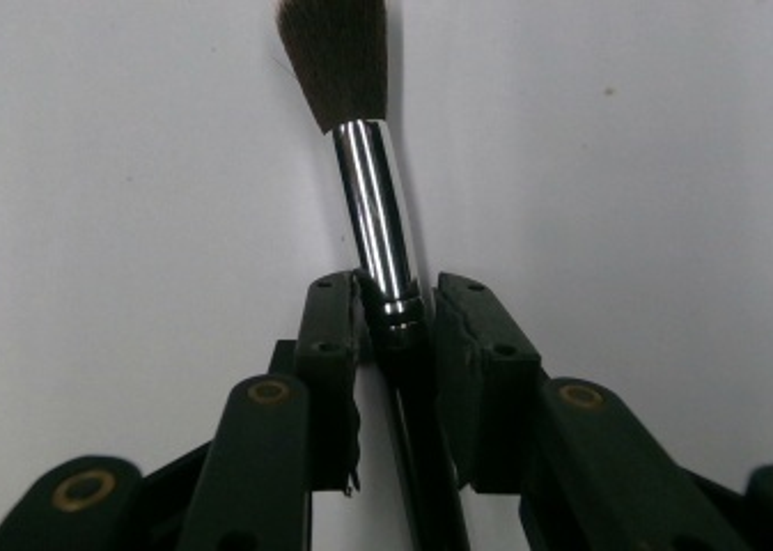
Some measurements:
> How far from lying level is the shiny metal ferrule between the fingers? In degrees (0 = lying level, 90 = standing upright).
2°
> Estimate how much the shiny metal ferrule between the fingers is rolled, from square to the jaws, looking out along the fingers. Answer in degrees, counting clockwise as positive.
-12
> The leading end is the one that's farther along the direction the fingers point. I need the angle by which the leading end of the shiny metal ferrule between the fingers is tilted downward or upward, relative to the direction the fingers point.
Up by 73°
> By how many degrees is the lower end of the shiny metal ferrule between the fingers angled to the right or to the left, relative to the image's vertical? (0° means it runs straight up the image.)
Right by 11°
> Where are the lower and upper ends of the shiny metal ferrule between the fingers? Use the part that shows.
(401,332) and (358,120)
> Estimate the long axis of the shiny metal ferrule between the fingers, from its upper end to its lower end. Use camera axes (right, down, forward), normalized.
x=0.20, y=0.98, z=0.03
